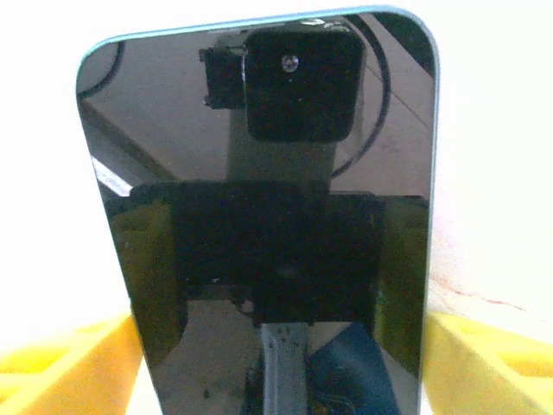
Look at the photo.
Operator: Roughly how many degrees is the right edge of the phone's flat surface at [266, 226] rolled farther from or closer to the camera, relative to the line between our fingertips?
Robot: Farther by 1 deg
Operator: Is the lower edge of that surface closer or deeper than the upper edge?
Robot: Deeper
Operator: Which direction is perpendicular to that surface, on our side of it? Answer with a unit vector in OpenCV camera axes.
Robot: [0.01, 0.29, -0.96]
